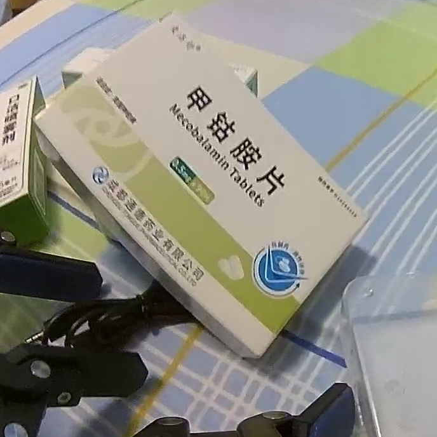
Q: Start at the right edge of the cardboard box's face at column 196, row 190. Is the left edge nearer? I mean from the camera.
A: Yes
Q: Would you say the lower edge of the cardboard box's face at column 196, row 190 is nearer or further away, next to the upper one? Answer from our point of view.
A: Nearer
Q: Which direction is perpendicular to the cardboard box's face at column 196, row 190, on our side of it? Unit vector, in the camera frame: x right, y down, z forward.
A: x=0.18, y=-0.25, z=-0.95
